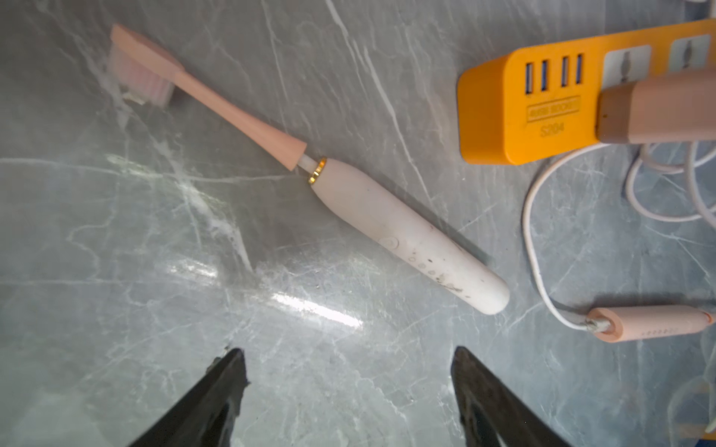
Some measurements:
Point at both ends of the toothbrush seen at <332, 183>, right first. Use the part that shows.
<509, 301> and <109, 35>
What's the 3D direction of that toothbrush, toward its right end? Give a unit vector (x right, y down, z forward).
[0.82, 0.49, 0.31]
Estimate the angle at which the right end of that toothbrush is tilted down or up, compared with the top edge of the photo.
34° down
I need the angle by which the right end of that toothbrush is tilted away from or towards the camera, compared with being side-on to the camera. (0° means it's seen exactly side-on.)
16° away from the camera
